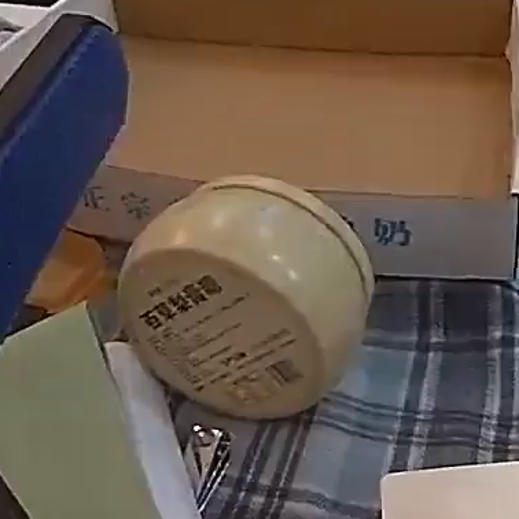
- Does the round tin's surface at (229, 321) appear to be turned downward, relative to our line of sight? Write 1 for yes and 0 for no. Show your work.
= Normal (right, down, forward): [-0.37, 0.50, -0.79]
Result: 1
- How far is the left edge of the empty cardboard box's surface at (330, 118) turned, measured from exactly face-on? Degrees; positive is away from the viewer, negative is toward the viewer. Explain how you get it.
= Normal (right, down, forward): [-0.12, -0.73, -0.68]
Result: 8
